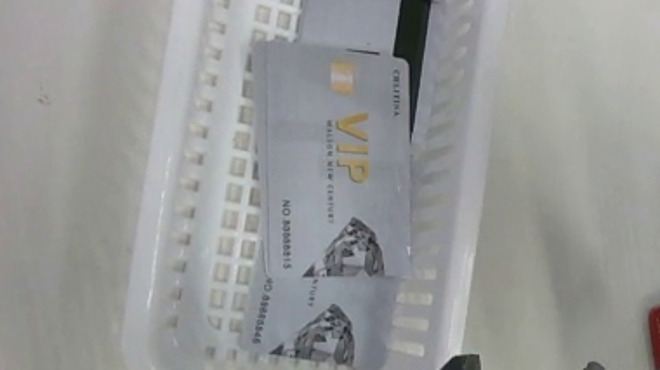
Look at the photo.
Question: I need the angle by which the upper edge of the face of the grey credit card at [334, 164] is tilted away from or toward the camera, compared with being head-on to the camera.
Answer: 8 degrees away from the camera

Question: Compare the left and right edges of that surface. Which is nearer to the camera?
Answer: The left edge

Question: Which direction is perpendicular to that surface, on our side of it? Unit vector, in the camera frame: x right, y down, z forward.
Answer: (0.22, -0.10, -0.97)

